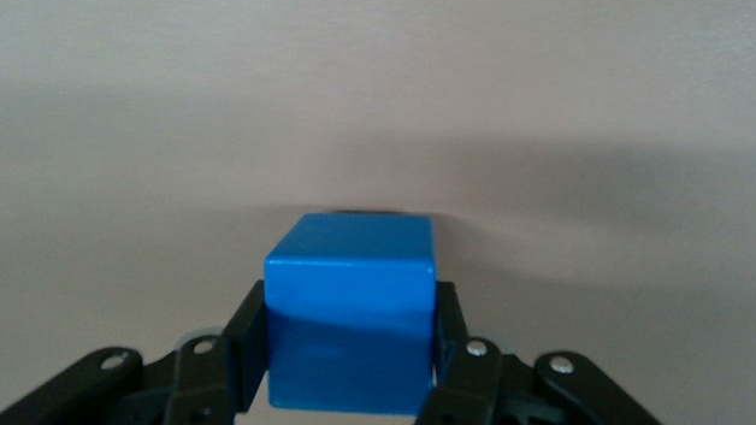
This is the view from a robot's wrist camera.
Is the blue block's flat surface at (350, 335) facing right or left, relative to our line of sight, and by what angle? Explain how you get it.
Normal (right, down, forward): [-0.09, 0.21, -0.97]
Result: 9 deg left.
